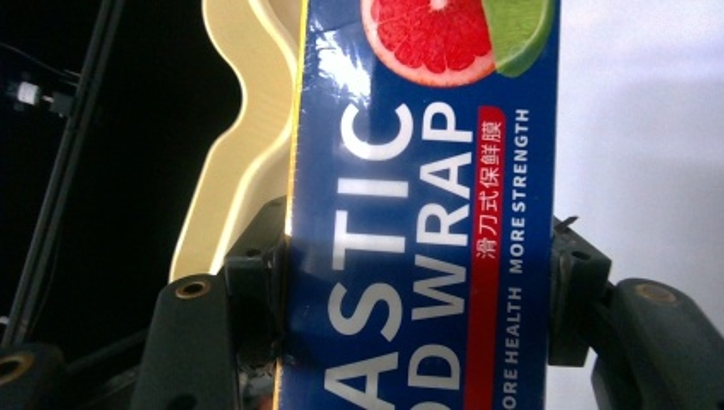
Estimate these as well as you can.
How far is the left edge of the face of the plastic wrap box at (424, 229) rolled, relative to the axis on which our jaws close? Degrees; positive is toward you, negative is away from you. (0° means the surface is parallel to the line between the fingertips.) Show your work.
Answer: Normal (right, down, forward): x=-0.07, y=-0.03, z=-1.00
Line between the fingertips: x=1.00, y=0.01, z=0.01
Result: -5
